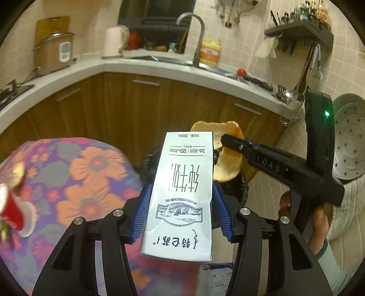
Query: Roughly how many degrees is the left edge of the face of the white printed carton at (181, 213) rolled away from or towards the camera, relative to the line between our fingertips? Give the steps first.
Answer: Normal (right, down, forward): x=-0.10, y=-0.73, z=-0.67
Line between the fingertips: x=1.00, y=0.01, z=0.01
Result: 6° away from the camera.
